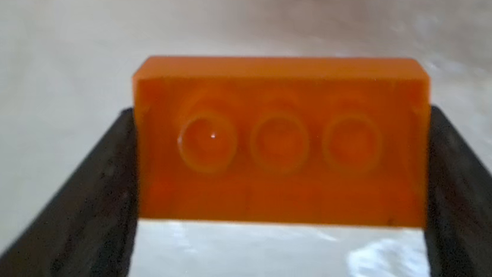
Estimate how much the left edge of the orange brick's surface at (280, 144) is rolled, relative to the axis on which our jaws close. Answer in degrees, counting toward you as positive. -4
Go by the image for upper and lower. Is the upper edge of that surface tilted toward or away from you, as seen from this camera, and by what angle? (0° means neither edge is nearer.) Toward by 29°
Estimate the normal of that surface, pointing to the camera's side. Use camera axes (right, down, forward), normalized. [-0.13, 0.47, -0.87]
